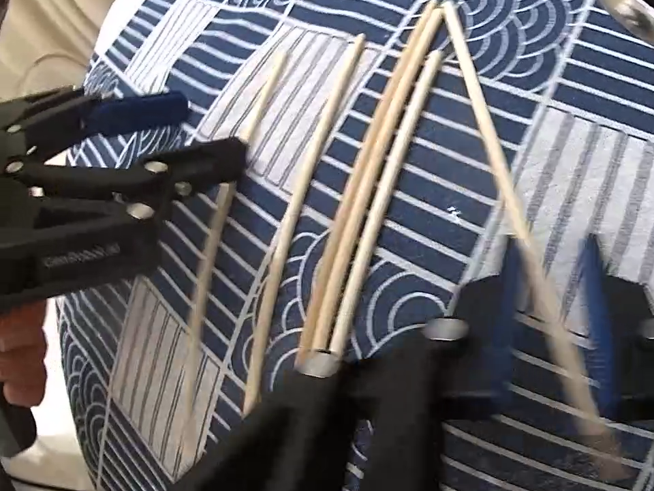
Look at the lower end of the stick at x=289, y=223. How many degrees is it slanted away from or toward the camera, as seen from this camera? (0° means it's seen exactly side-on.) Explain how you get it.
Ends: lower x=249, y=417; upper x=363, y=36
Axis, upper to lower (right, down, forward): x=-0.30, y=0.95, z=-0.09
Result: 8 deg toward

